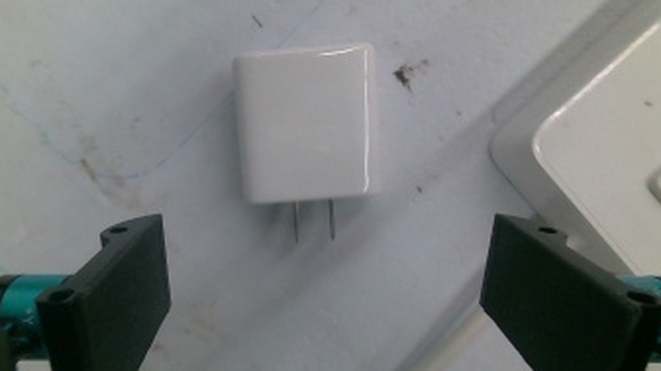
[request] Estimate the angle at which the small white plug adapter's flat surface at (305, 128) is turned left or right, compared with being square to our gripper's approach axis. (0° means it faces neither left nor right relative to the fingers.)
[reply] 1° left
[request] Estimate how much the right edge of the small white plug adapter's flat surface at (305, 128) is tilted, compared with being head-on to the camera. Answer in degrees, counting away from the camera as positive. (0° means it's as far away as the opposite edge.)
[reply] 1
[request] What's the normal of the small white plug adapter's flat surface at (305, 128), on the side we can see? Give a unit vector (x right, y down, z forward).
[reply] (0.08, 0.04, -1.00)
